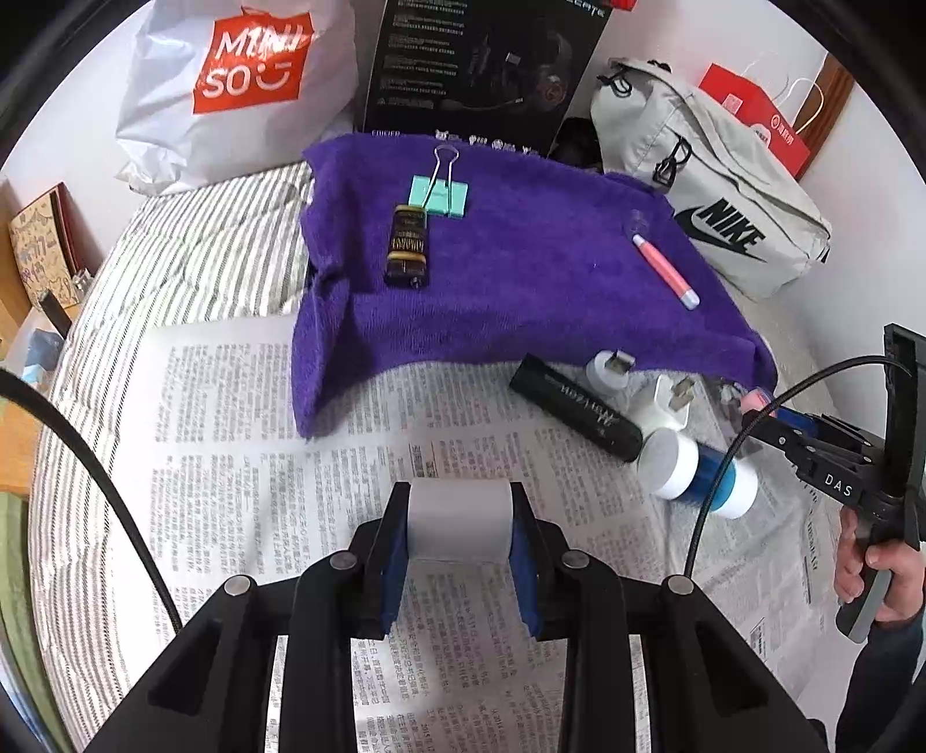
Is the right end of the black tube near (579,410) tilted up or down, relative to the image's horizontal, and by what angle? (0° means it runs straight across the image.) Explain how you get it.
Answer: Ends: right (642,451); left (515,370)
Result: 33° down
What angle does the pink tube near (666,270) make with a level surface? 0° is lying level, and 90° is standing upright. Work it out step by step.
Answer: Ends: upper (633,236); lower (696,307)
Axis, lower to upper (right, down, forward): x=-0.45, y=-0.80, z=0.40
Up: x=0.23, y=-0.54, z=-0.81
Result: 0°
